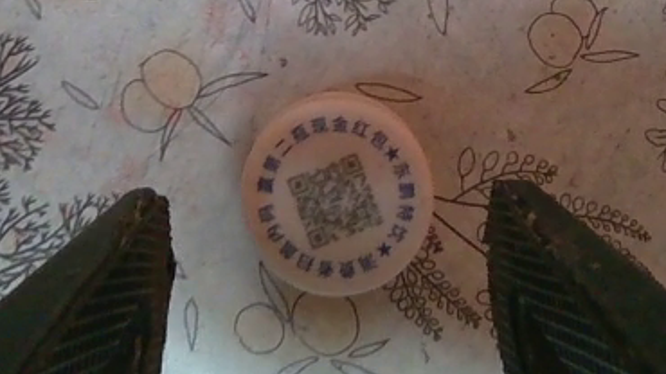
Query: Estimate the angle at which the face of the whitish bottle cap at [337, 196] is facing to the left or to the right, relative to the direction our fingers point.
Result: left by 2 deg
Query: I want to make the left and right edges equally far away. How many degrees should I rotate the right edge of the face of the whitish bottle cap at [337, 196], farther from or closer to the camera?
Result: 0 deg
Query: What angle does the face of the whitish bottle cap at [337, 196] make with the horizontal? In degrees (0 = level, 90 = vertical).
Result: 0 deg
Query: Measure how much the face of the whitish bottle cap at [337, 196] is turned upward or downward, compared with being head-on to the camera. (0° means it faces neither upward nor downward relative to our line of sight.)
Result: down by 10 deg
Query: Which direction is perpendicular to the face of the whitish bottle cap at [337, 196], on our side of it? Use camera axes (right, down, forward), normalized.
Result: (-0.01, 0.17, -0.99)
